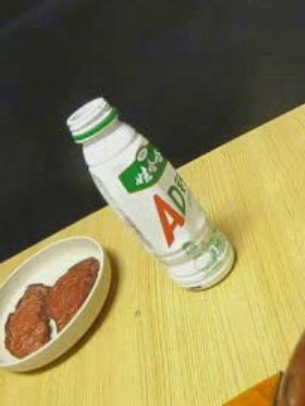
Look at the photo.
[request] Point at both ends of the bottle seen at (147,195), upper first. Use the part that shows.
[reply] (82,105) and (217,283)
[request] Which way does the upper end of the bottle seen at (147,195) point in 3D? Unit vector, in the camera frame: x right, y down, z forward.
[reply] (-0.53, -0.78, -0.33)
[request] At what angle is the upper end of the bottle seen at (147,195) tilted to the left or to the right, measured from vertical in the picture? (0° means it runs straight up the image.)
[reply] 37 degrees left.
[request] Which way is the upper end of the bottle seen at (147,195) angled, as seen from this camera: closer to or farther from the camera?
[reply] Closer.
